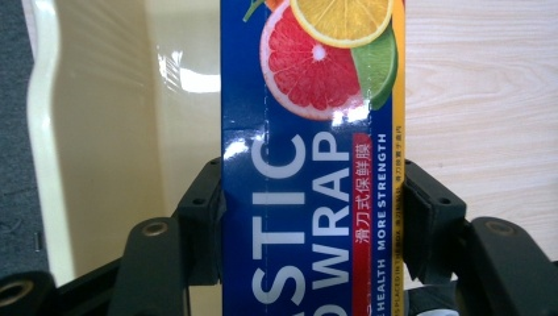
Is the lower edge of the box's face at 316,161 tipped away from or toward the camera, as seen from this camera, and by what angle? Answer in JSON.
{"direction": "away", "degrees": 1}
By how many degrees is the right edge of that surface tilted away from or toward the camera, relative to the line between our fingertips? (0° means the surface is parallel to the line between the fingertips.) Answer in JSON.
{"direction": "away", "degrees": 2}
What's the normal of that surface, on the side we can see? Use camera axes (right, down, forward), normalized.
x=0.03, y=0.01, z=-1.00
